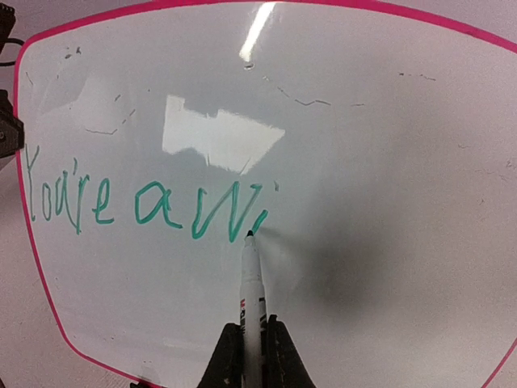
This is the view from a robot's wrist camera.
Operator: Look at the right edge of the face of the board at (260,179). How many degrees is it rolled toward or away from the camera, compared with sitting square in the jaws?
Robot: Toward by 10 deg
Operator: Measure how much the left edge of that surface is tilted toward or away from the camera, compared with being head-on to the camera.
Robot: Away by 9 deg
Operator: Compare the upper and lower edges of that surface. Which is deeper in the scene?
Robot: Lower
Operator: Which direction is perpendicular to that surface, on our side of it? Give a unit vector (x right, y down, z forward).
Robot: [-0.16, 0.28, -0.95]
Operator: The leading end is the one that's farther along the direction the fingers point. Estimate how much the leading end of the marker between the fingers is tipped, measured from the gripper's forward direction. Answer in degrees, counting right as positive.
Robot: -1
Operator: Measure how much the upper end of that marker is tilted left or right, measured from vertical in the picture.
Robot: Left by 2 deg
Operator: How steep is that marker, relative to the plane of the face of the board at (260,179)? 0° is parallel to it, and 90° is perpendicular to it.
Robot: 79 deg
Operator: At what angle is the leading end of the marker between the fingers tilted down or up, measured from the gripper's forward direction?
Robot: Down by 8 deg
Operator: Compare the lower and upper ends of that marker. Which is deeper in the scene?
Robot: Upper
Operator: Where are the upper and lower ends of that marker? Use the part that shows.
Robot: (250,230) and (255,387)
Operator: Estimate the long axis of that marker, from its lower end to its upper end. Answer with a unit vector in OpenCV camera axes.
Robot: [-0.04, -0.31, 0.95]
